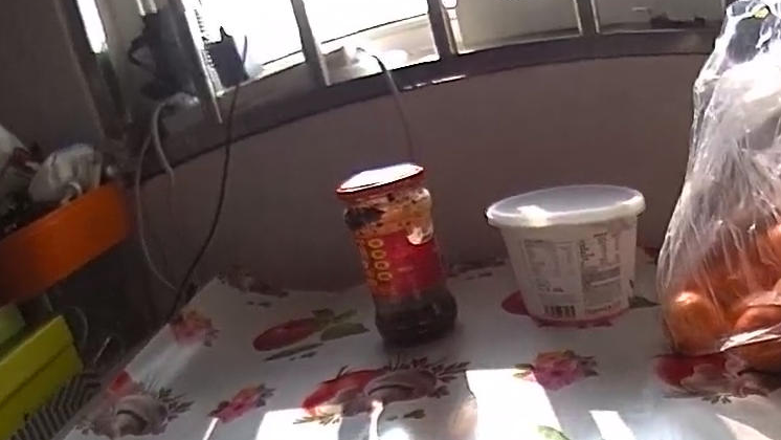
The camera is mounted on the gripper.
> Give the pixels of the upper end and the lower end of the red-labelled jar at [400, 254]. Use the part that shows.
[382, 167] and [419, 343]
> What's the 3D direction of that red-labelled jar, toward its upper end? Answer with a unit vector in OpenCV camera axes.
(-0.20, -0.95, -0.22)
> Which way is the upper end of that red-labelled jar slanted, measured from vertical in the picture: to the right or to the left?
Left
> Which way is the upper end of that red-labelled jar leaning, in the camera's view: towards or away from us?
Towards
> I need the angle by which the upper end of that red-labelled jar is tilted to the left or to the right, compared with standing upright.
Right by 3°
